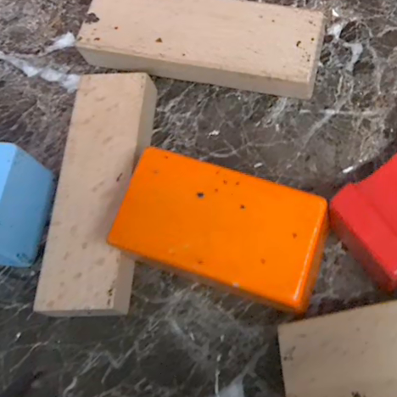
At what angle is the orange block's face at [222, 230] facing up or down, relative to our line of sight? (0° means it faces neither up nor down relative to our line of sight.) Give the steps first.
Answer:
Normal (right, down, forward): [-0.25, -0.27, -0.93]
Result: up by 13°
